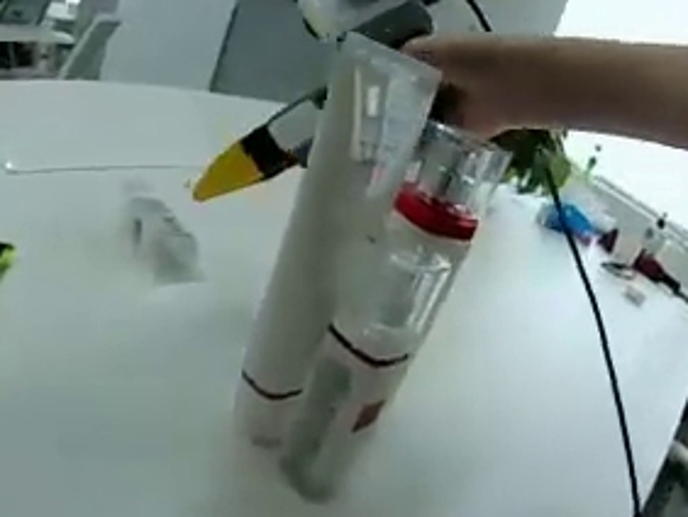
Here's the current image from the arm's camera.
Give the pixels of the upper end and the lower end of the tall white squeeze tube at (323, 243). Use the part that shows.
(404, 52) and (243, 438)
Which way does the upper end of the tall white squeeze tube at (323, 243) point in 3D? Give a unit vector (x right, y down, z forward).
[0.38, -0.87, -0.31]
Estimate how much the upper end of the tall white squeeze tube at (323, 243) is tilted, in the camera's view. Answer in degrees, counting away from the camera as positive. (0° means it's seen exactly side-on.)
-20
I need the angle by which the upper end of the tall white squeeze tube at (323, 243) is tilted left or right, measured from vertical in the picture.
23 degrees right
